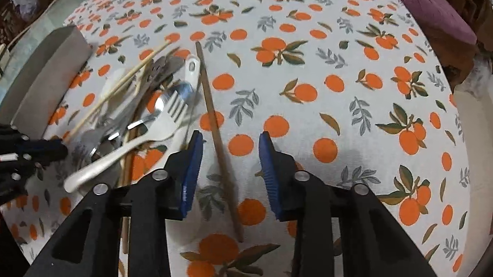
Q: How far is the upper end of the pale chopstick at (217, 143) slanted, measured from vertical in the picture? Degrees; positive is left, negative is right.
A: 12
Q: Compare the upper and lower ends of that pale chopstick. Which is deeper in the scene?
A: the upper end
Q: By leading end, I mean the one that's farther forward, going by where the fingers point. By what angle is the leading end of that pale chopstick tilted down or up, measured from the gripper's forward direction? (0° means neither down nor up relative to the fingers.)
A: 36° up
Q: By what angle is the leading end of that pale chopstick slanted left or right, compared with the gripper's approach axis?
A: 16° left
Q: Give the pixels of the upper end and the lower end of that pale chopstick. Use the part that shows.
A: (197, 41) and (242, 242)
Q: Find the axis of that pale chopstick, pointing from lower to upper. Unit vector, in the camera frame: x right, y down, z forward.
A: x=-0.26, y=-0.88, z=0.39
